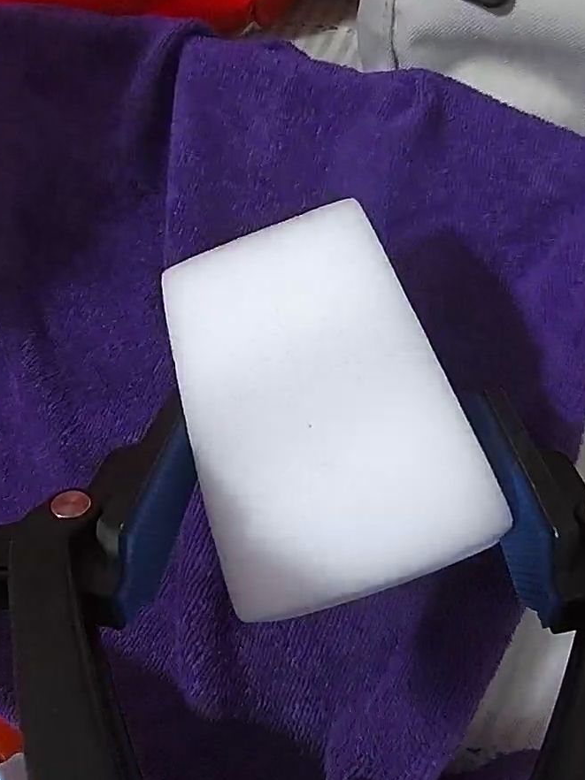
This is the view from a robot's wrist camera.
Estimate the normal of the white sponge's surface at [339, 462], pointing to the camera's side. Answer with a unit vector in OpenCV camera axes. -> (-0.24, -0.30, -0.92)
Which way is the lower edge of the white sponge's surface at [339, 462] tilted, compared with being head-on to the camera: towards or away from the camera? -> Towards the camera.
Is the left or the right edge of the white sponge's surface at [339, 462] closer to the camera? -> The right edge.
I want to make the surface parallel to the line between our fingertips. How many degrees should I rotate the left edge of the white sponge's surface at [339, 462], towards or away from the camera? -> Turn it 10° towards the camera.
